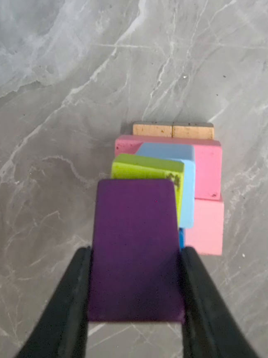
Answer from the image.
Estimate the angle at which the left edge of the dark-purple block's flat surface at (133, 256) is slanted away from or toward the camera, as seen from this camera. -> Away by 4 deg.
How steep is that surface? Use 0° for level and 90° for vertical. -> 40 deg.
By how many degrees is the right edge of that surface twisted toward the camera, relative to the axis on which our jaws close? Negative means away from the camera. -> 4
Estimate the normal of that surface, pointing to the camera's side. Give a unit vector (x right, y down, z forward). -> x=-0.06, y=-0.35, z=-0.93
